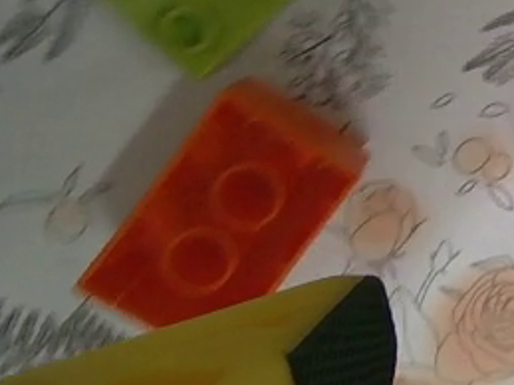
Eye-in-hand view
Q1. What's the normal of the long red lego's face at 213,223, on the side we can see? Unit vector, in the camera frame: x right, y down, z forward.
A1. x=-0.22, y=0.29, z=-0.93

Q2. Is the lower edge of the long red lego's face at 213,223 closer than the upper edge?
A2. Nope.

